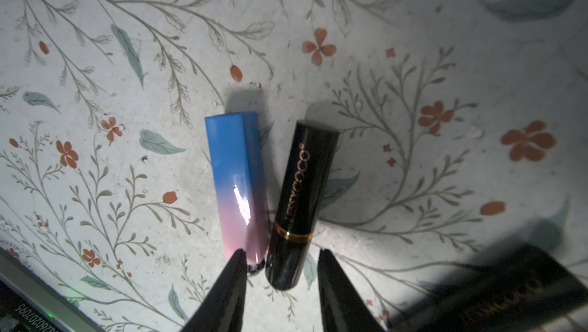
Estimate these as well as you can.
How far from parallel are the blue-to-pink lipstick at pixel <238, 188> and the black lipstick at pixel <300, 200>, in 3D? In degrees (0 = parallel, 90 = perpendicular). 20 deg
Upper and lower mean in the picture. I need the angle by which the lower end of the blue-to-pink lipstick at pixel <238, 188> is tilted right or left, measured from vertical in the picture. right by 9 deg
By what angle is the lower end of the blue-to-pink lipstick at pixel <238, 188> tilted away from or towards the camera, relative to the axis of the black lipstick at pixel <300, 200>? towards by 8 deg
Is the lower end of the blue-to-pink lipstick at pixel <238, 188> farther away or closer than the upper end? farther away
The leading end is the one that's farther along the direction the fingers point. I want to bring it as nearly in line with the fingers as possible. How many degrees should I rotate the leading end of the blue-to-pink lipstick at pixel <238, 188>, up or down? turn it down by 75 deg
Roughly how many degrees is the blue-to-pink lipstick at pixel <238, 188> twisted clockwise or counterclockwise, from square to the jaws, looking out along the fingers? counterclockwise by 8 deg
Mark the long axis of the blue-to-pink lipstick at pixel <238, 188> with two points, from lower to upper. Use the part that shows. <252, 270> and <226, 113>
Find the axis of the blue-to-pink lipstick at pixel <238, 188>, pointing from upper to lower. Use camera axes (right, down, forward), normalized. [0.11, 0.95, 0.30]
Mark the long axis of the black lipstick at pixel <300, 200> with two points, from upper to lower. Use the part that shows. <320, 123> and <277, 289>
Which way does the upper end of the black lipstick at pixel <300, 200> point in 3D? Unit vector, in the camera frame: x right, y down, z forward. [0.23, -0.91, -0.35]
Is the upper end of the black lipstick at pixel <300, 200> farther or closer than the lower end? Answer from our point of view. closer
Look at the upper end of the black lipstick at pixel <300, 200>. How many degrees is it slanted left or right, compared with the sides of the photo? right by 14 deg
